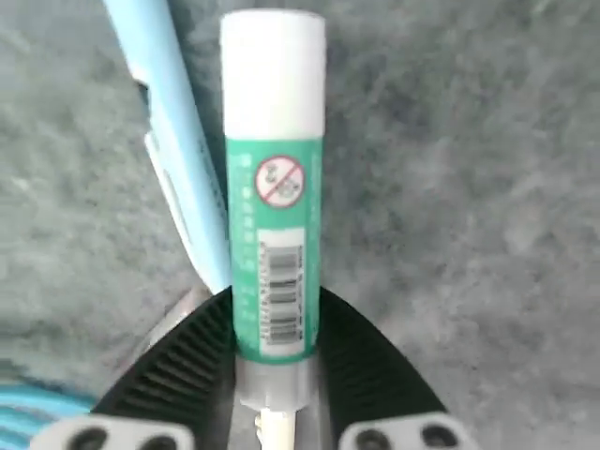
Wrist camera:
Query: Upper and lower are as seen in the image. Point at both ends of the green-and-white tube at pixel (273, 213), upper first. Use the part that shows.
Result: (269, 9) and (276, 412)
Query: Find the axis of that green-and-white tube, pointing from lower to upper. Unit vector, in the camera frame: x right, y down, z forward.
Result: [0.01, -0.94, -0.35]
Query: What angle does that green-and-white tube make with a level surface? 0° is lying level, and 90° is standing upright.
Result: 11 deg.
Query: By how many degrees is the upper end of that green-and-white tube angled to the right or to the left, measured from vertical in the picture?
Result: 1 deg left.
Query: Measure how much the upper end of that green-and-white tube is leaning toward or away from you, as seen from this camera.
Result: 23 deg toward.
